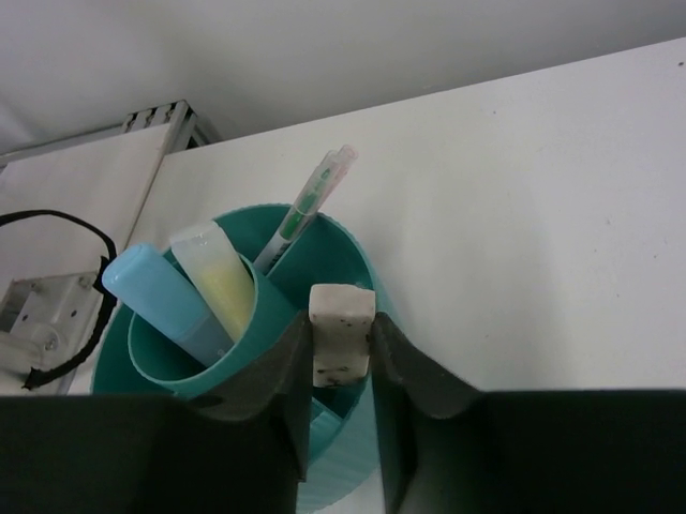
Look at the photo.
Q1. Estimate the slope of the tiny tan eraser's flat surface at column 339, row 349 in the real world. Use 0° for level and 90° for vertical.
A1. 71 degrees.

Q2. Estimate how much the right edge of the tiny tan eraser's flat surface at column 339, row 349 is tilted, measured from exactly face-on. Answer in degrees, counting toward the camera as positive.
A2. 0

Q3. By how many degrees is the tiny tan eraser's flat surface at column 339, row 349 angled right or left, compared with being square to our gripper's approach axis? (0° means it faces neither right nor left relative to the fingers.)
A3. Right by 1 degree.

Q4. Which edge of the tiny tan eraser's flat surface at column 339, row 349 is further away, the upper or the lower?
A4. Lower.

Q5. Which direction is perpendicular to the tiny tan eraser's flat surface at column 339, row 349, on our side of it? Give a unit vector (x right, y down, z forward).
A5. x=0.01, y=0.60, z=-0.80

